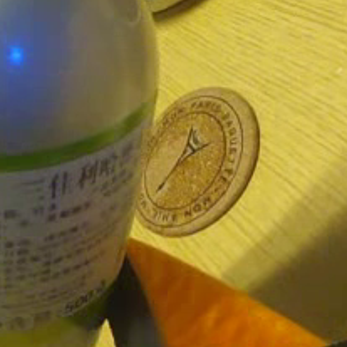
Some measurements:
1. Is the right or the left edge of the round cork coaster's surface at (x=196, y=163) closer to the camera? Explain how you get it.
Normal (right, down, forward): x=-0.64, y=-0.29, z=-0.71
Result: right
